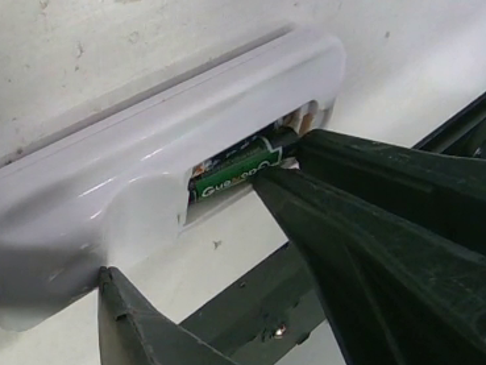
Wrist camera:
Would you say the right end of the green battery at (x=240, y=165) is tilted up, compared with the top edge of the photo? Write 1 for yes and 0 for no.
1
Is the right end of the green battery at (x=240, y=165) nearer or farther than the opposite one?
Farther
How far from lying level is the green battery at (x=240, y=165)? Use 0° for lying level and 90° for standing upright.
3 degrees
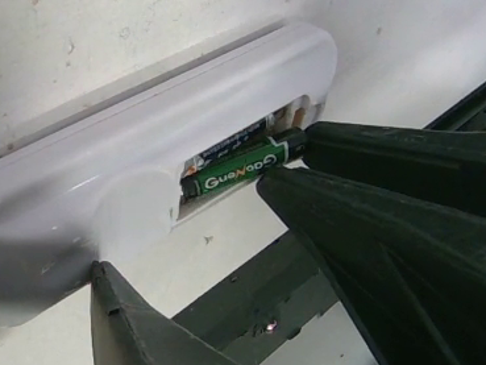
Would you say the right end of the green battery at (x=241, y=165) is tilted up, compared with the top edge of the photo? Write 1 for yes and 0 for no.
1
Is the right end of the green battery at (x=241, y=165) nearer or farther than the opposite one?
Farther
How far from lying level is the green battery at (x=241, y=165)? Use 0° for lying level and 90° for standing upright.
9 degrees
